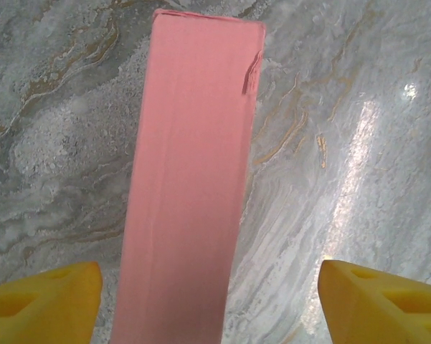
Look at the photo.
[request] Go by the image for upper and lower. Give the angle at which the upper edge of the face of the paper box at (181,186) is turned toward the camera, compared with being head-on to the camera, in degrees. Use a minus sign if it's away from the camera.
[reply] 4
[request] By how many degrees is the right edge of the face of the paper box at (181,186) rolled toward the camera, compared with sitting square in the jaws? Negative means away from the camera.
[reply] 0
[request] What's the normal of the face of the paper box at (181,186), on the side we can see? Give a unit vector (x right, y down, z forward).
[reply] [0.03, 0.02, -1.00]
